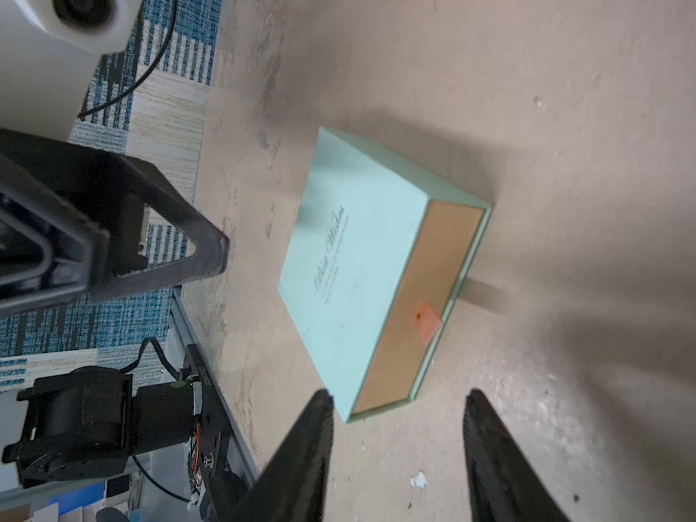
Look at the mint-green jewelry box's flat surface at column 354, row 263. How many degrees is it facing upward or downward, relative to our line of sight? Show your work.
Normal (right, down, forward): (-0.84, -0.02, -0.54)
Result: up by 2 deg
